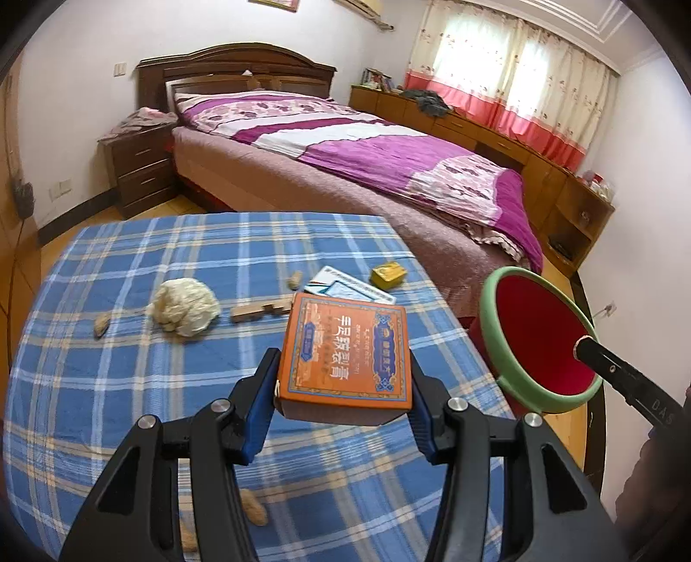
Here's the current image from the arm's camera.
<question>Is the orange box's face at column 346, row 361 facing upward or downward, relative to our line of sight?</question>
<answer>up</answer>
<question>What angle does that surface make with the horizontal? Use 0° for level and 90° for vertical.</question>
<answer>12 degrees</answer>
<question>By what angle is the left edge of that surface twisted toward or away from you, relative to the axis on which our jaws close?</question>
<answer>7 degrees toward</answer>
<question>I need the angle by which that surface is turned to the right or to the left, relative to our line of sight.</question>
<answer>9 degrees right</answer>
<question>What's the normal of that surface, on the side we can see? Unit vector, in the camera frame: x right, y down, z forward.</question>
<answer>[0.14, -0.58, -0.80]</answer>
